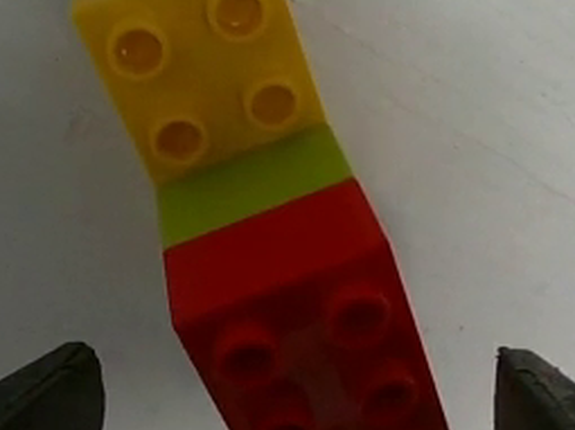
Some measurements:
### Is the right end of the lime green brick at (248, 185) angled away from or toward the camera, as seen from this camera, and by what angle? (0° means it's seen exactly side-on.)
2° toward

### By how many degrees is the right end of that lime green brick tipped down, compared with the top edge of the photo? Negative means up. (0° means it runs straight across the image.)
-21

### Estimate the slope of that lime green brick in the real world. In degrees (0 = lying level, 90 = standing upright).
1°

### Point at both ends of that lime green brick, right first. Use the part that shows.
(342, 148) and (154, 222)

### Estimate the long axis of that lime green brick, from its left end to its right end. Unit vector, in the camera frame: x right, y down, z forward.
x=0.93, y=-0.37, z=0.00

